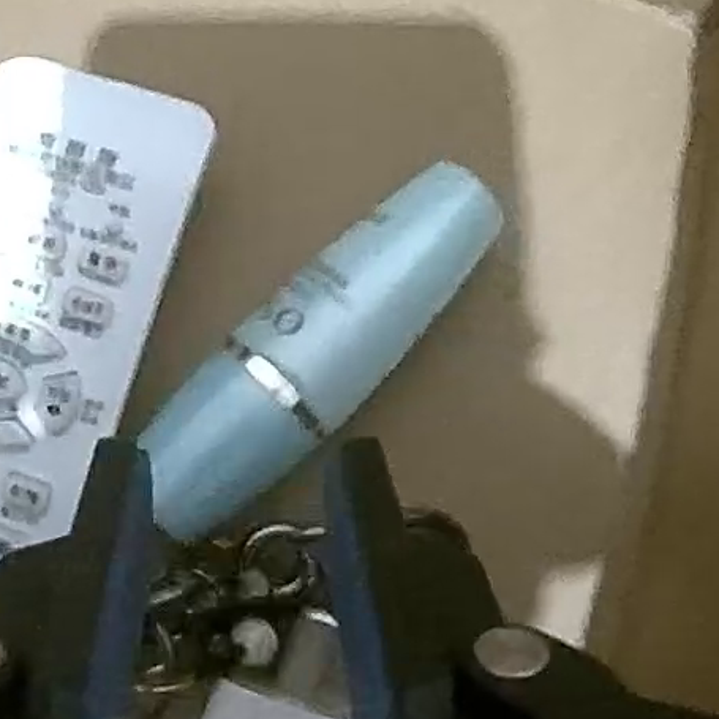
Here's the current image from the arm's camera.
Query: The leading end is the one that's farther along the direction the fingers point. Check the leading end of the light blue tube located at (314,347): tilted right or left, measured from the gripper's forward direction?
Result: right
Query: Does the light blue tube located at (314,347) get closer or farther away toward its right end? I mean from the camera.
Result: farther away
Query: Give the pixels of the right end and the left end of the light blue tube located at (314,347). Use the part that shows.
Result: (479,180) and (145,509)
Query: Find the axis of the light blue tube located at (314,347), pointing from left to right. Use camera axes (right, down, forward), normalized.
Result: (0.69, -0.70, 0.21)
